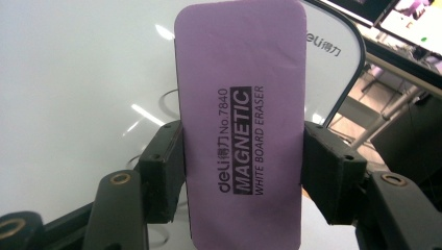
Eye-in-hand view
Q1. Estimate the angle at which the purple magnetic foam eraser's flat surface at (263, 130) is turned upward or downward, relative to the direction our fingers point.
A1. 7° up.

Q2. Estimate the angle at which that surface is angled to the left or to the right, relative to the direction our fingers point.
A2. 5° left.

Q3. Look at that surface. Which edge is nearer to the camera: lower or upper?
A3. Upper.

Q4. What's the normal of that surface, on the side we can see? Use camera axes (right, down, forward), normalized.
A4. x=-0.09, y=0.18, z=-0.98

